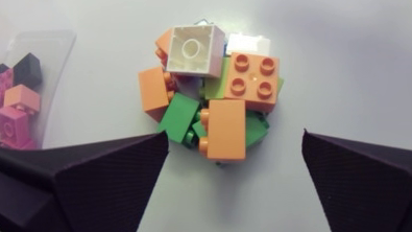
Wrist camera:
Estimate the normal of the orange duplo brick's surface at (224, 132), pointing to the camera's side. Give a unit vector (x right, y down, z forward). x=-0.11, y=-0.25, z=-0.96
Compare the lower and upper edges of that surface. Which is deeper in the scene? upper
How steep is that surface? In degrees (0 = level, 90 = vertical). 1 deg
